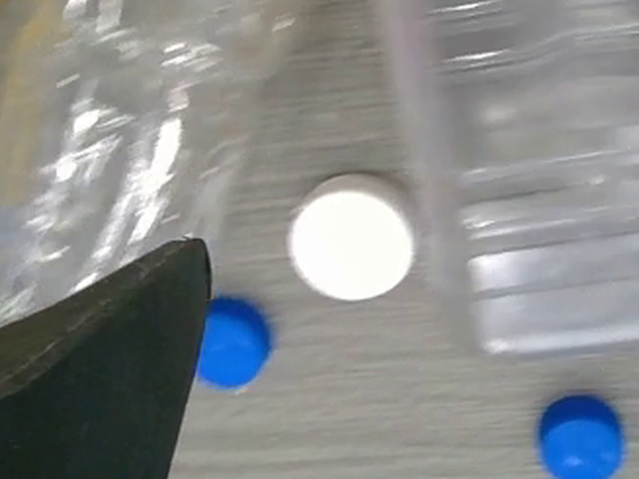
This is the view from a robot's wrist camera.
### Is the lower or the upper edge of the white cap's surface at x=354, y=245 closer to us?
upper

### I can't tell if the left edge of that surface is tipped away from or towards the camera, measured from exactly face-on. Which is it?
away

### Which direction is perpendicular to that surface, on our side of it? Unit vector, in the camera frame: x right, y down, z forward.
[-0.21, 0.36, -0.91]

